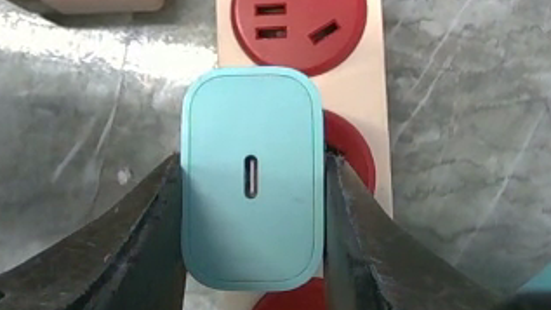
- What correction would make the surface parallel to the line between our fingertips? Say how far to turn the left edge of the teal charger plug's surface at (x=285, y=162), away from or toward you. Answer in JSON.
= {"turn": "toward", "degrees": 4}
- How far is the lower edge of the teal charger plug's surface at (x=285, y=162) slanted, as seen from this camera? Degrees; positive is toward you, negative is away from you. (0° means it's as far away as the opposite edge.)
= 2
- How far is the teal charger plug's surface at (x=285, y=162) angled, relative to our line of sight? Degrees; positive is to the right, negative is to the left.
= -4
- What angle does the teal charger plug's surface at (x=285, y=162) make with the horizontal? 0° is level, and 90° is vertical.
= 2°.
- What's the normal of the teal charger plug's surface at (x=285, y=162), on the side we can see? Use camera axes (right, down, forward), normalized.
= x=-0.09, y=-0.04, z=-0.99
